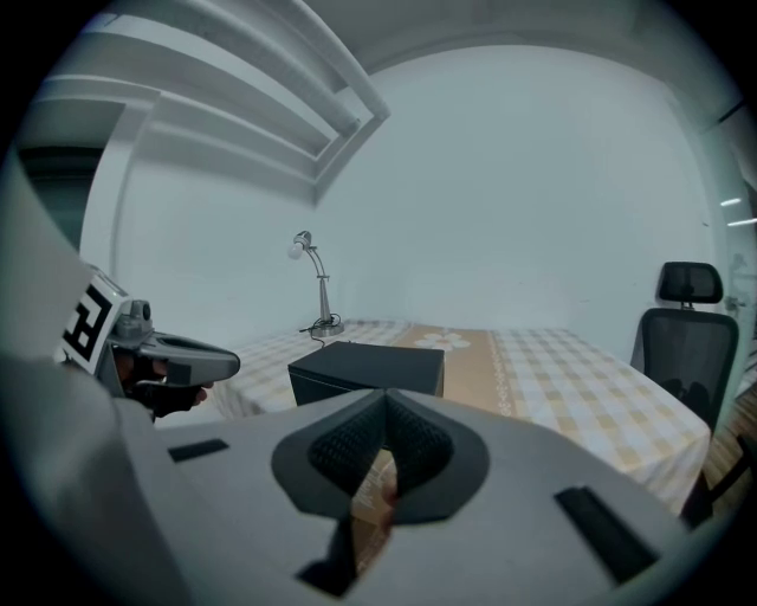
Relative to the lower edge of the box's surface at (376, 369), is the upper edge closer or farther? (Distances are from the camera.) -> farther
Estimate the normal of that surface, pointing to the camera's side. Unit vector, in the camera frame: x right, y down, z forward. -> [-0.06, -0.99, -0.11]
